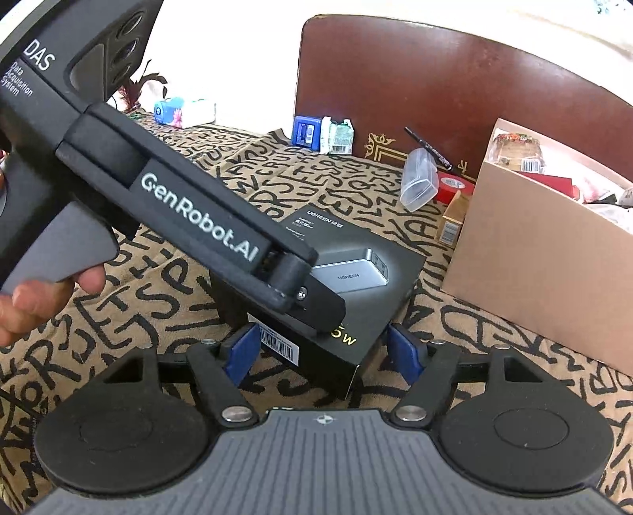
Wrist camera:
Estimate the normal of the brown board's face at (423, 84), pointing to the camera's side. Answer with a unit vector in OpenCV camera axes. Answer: [-0.54, 0.46, -0.70]
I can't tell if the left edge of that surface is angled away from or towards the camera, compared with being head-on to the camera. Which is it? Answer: Away from the camera.
